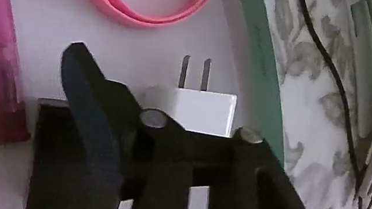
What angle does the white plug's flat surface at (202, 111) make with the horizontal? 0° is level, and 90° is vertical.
1 deg.
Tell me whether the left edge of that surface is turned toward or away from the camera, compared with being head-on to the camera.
Toward.
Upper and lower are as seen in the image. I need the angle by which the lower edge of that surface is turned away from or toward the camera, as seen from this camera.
Away by 6 deg.
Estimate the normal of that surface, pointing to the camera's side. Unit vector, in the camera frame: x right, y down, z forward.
[0.48, 0.08, -0.88]
